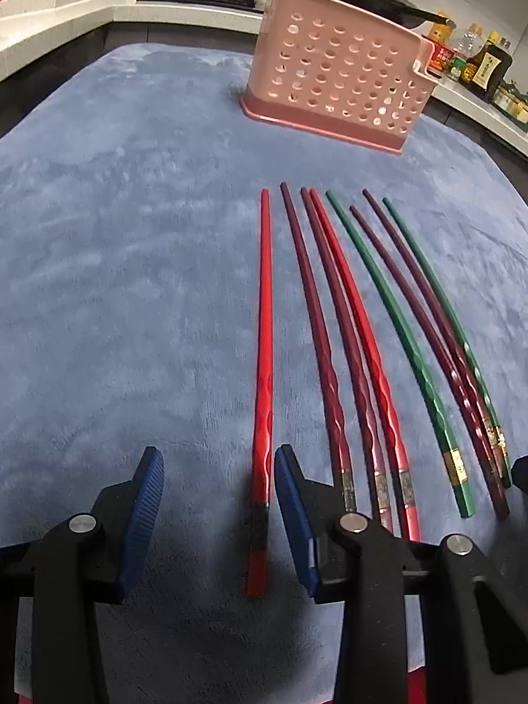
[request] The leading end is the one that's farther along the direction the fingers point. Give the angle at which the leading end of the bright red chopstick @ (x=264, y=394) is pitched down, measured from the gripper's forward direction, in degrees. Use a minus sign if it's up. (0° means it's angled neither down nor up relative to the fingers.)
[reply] -48
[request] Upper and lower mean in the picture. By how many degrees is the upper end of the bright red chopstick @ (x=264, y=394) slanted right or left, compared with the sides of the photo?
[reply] right by 2°
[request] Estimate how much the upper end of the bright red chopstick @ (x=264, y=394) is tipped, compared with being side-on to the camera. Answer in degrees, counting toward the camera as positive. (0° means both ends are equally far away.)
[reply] -31
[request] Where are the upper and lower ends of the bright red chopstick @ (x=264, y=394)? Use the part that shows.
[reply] (x=264, y=189) and (x=253, y=596)
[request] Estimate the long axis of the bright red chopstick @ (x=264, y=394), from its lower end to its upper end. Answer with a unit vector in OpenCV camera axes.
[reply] [0.02, -0.88, 0.48]
